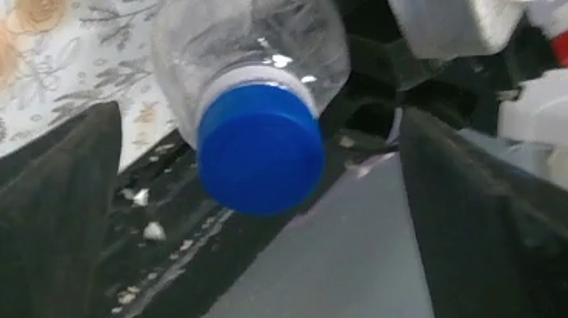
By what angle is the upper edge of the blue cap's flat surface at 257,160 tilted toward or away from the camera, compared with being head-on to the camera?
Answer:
Toward the camera by 31 deg.
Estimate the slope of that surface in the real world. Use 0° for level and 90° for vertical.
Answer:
40 deg.
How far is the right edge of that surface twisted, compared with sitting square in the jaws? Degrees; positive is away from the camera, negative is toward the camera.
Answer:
6
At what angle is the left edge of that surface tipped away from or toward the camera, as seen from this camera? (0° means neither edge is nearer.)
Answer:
Toward the camera by 6 deg.
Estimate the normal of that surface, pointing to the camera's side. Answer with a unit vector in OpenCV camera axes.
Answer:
x=0.13, y=0.51, z=-0.85
